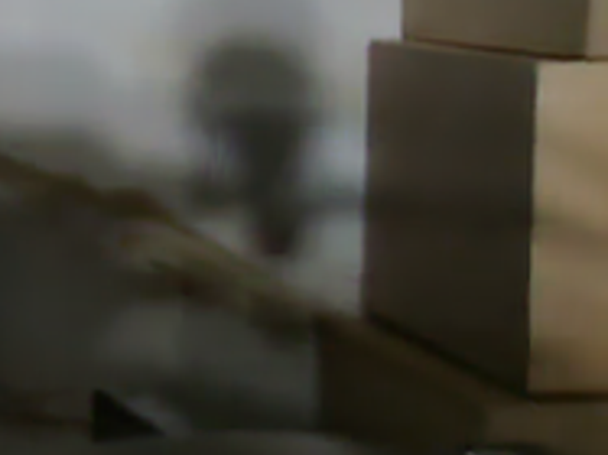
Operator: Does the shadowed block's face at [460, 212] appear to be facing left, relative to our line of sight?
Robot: Yes.
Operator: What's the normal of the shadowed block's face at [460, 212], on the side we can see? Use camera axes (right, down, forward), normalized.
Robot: (-0.91, 0.04, -0.42)
